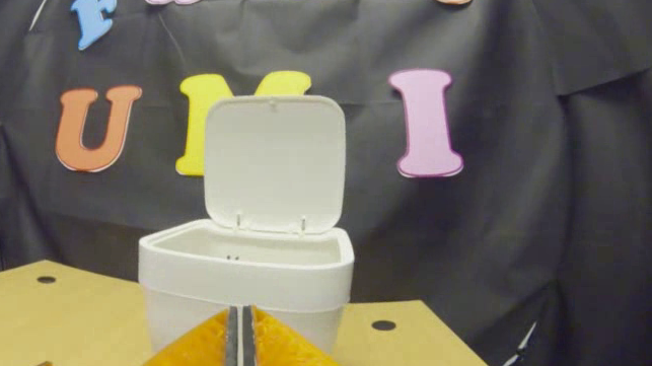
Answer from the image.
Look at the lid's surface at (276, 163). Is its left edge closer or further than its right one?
further
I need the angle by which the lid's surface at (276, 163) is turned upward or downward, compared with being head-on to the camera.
5° downward
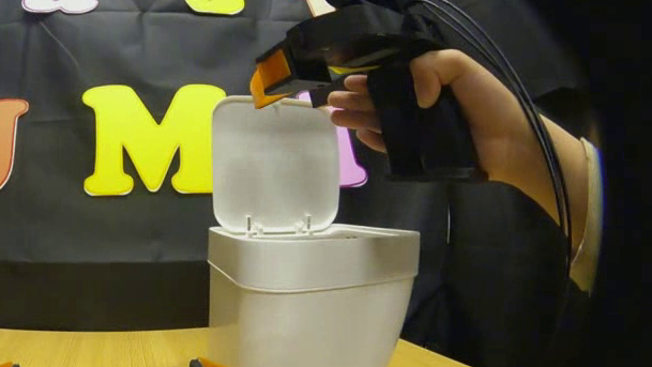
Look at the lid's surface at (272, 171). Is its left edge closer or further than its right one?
closer
